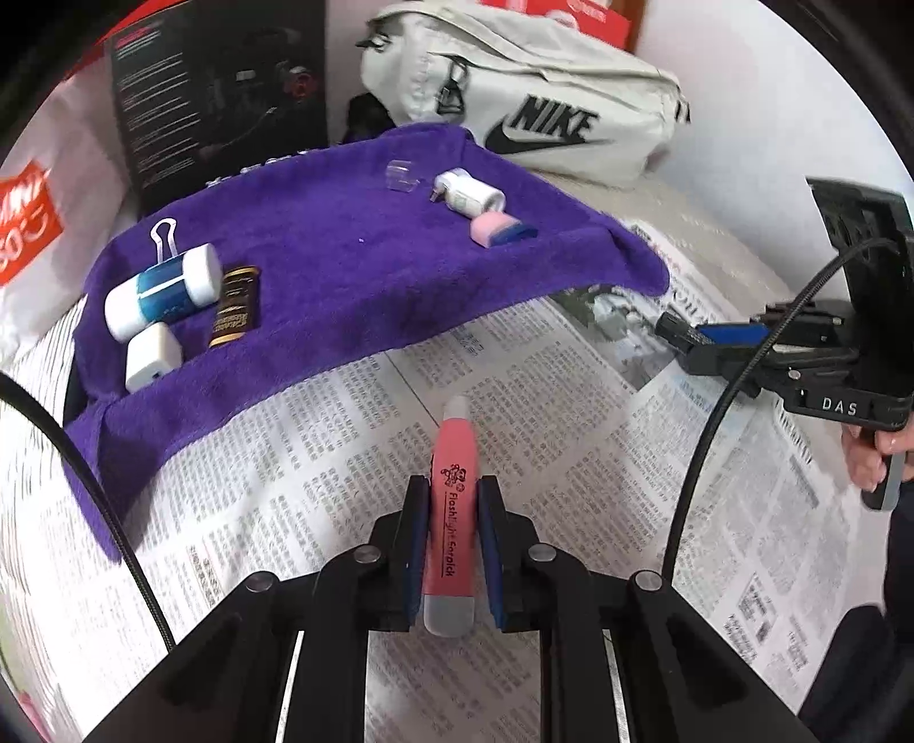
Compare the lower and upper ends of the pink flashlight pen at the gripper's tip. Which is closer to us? The lower end
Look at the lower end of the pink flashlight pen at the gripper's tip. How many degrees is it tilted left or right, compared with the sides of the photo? 4 degrees left
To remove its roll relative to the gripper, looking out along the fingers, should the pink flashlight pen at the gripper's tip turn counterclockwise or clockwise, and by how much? Turn it 5 degrees counterclockwise
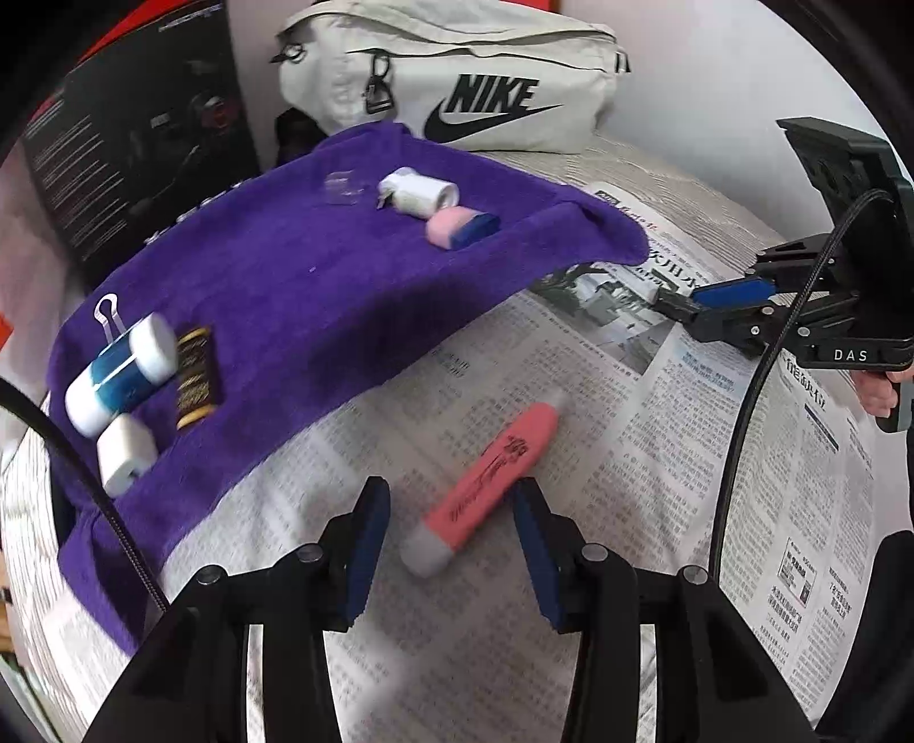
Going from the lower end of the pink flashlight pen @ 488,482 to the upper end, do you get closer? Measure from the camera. No
